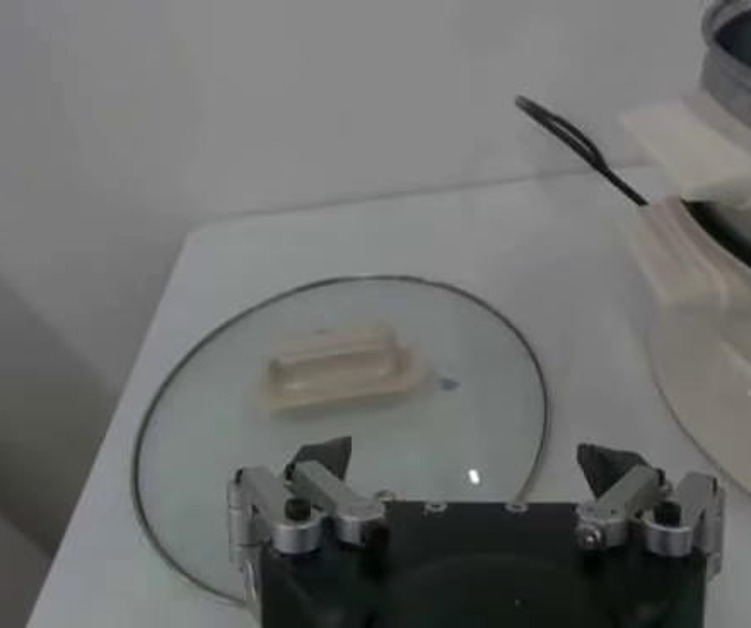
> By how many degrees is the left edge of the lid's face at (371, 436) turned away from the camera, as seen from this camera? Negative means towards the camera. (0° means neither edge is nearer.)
10
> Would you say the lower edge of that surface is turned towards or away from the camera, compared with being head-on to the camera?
Towards
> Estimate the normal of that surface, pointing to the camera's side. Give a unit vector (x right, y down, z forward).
x=-0.14, y=-0.74, z=-0.66
